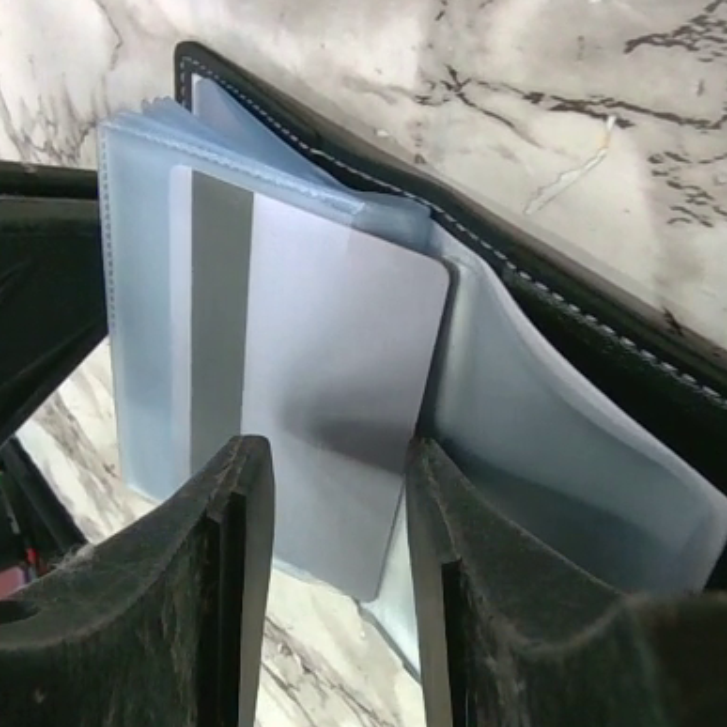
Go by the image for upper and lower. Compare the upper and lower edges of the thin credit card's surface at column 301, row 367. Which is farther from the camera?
the lower edge
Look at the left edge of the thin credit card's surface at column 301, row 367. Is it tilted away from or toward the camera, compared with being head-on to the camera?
away from the camera
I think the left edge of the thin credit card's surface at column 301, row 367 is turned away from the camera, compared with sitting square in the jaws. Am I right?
yes
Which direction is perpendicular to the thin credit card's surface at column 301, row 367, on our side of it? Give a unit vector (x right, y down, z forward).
x=-0.48, y=0.46, z=-0.75
